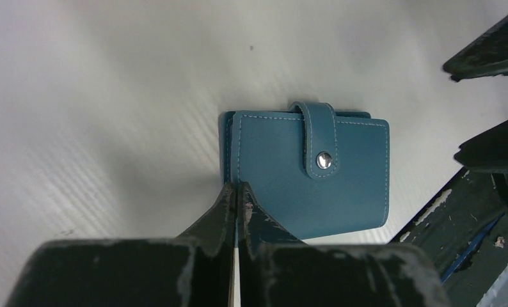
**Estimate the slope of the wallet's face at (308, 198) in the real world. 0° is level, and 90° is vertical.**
5 degrees

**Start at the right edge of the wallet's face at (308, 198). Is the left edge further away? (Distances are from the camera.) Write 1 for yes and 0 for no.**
0

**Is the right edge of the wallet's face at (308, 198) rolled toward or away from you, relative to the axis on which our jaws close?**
away

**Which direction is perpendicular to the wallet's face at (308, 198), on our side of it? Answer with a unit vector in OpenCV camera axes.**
x=0.32, y=0.07, z=-0.94

